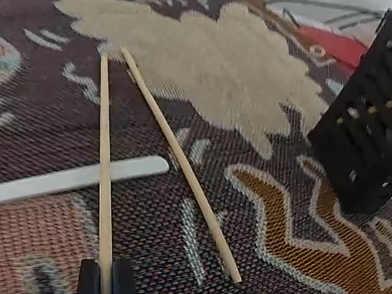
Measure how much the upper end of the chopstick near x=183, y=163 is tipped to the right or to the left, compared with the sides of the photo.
Left by 27 degrees
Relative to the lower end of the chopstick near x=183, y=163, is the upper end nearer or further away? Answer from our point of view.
Further away
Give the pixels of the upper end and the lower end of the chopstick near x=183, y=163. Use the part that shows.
x=120, y=48 and x=239, y=282
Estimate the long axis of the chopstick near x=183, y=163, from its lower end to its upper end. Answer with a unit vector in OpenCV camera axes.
(-0.41, -0.74, 0.54)
